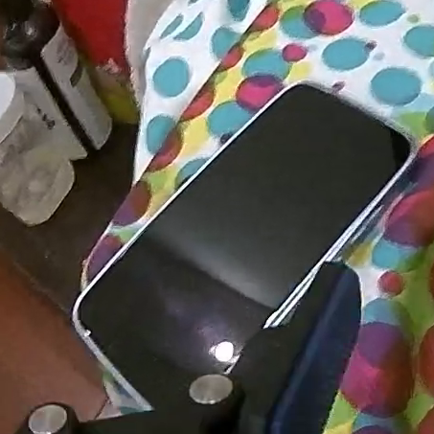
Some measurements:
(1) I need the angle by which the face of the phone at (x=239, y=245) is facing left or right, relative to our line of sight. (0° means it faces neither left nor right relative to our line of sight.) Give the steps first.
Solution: Normal (right, down, forward): (-0.34, -0.50, -0.79)
Result: left by 21 deg
